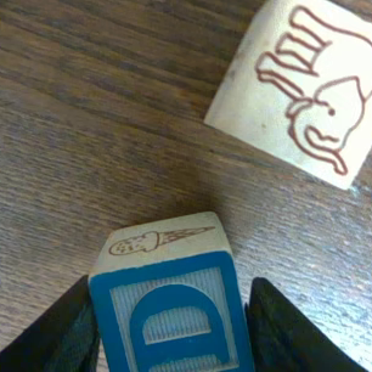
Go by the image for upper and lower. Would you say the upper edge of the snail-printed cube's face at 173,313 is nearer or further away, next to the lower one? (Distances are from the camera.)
Nearer.
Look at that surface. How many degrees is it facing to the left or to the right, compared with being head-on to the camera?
Right by 1 degree.
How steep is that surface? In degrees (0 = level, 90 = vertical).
2 degrees.
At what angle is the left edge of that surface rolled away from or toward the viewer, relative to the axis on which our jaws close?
Toward by 1 degree.
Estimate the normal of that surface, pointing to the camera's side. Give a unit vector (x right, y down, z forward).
x=0.04, y=0.15, z=-0.99
